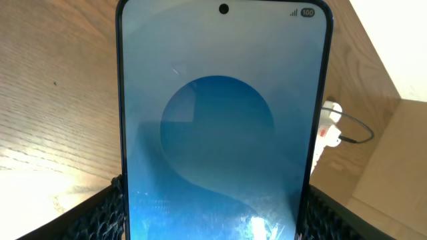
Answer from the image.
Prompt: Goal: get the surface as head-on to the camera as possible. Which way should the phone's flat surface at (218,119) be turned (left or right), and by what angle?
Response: Turn it right by 1°.

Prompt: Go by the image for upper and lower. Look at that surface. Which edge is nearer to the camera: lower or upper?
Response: Upper.

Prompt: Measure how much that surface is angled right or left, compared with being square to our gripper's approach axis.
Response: Left by 2°.

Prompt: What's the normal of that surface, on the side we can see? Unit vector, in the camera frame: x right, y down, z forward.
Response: (-0.04, 0.23, -0.97)

